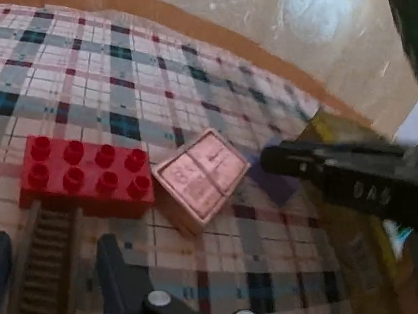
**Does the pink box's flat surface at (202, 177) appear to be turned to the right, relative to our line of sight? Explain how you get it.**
Normal (right, down, forward): [0.53, -0.61, -0.59]
Result: Yes

